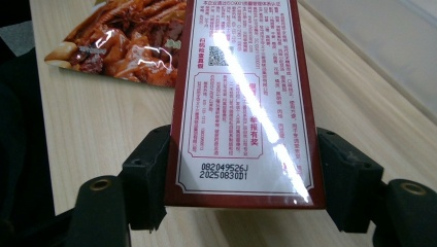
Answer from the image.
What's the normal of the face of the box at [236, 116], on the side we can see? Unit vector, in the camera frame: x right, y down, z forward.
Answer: x=-0.01, y=-0.41, z=-0.91
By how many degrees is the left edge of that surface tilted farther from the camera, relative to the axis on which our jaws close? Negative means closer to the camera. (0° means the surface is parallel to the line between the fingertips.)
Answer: 1
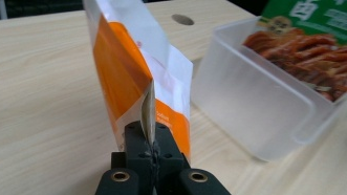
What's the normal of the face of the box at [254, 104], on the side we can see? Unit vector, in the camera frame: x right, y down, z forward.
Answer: x=-0.68, y=0.37, z=-0.63
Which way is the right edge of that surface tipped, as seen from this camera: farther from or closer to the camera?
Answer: closer to the camera
